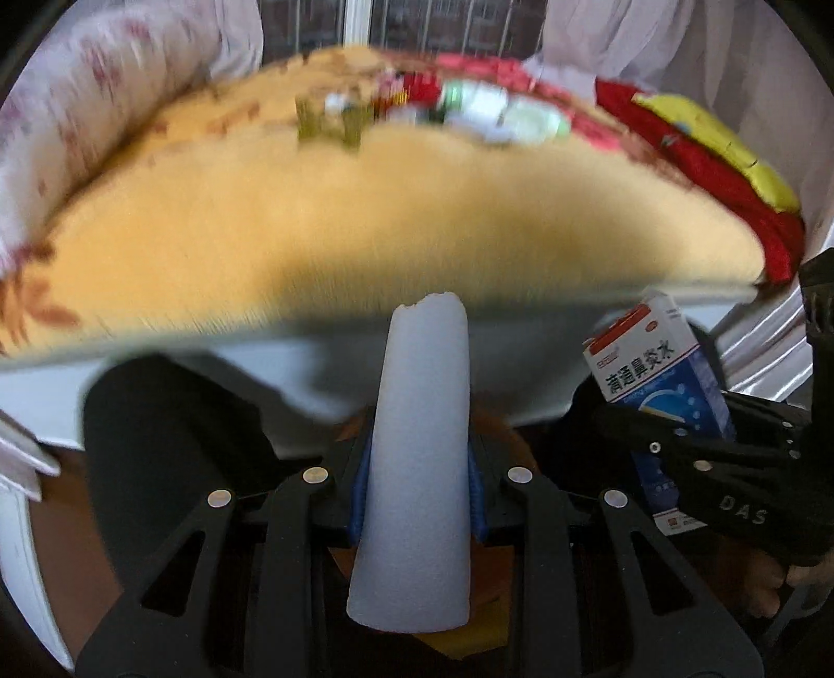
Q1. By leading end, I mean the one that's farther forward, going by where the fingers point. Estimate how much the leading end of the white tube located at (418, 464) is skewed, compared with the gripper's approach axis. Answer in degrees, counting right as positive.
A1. 3

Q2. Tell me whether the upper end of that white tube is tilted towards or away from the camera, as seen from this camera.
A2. away

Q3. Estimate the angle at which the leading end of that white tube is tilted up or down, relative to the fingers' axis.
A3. 35° up

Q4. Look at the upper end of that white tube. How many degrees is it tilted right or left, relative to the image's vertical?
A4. 3° right

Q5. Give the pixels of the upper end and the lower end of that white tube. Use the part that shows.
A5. (425, 291) and (410, 633)

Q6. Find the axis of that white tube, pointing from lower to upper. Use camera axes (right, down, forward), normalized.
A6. [0.05, -0.76, 0.64]

